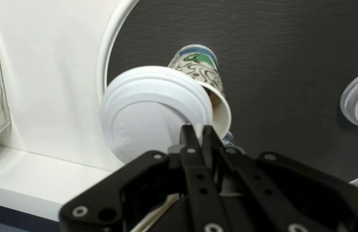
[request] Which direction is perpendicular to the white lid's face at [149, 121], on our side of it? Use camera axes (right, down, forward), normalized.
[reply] (-0.03, 0.43, -0.90)
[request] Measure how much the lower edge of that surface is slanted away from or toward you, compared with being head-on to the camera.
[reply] 27° away from me
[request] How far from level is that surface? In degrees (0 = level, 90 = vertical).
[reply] 14°
